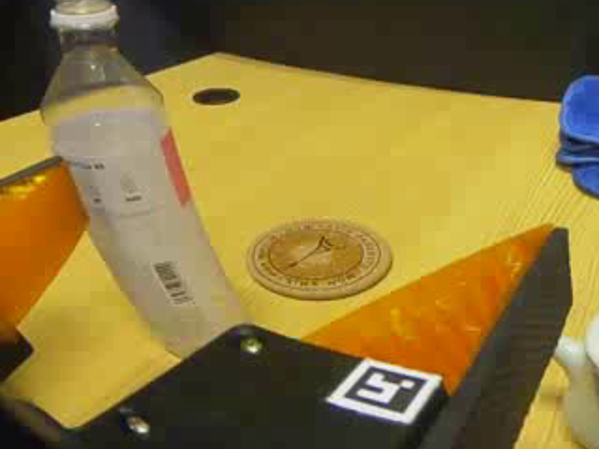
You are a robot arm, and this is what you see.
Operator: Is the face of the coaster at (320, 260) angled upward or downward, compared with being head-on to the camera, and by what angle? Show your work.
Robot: Normal (right, down, forward): (-0.14, -0.84, -0.52)
Result: 55 degrees up.
